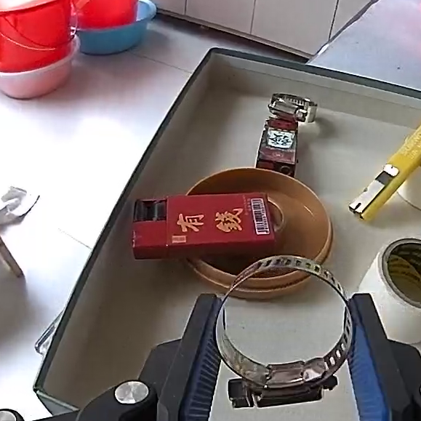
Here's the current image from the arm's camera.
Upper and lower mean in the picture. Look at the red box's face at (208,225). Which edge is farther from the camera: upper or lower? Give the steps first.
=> Normal (right, down, forward): (0.00, -0.67, -0.75)
Result: the upper edge
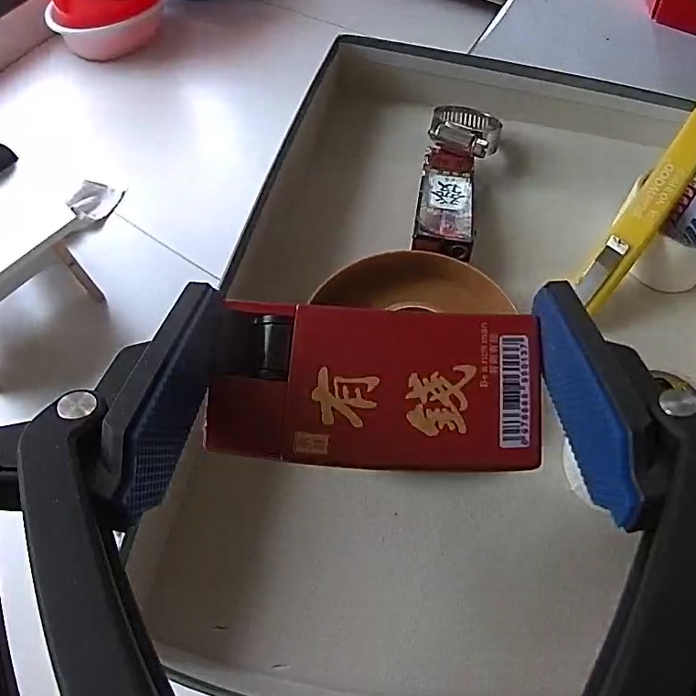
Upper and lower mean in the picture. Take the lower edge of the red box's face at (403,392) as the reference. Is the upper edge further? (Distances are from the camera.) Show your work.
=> Normal (right, down, forward): (-0.05, -0.22, -0.97)
Result: yep
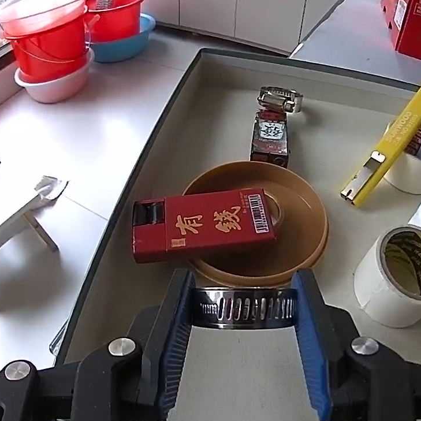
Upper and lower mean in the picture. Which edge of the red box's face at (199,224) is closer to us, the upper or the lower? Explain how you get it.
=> Normal (right, down, forward): (-0.04, -0.61, -0.79)
Result: the lower edge
